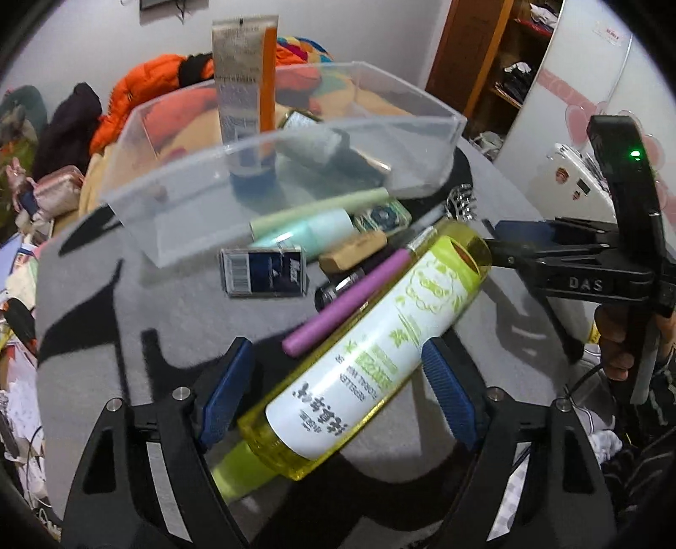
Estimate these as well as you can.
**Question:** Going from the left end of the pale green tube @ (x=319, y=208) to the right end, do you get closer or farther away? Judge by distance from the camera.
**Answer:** farther away

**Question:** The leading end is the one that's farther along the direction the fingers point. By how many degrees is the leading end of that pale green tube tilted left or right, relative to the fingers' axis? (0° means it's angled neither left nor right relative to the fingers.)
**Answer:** right by 65°

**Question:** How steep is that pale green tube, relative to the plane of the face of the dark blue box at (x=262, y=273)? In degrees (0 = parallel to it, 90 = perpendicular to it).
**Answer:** 18°

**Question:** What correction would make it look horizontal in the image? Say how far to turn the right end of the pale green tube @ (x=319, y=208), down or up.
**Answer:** turn it down by 13°

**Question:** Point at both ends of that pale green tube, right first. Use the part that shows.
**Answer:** (x=388, y=193) and (x=250, y=226)

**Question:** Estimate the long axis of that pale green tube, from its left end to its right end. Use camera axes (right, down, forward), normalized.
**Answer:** x=0.89, y=-0.31, z=0.35

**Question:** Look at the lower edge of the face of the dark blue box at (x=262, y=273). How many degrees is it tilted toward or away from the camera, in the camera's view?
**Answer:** away by 22°

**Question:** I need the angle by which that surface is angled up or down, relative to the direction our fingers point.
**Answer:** down by 7°

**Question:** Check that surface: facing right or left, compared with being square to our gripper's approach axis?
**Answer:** right

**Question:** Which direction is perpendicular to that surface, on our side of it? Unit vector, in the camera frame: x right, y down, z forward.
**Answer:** x=0.15, y=0.38, z=-0.91

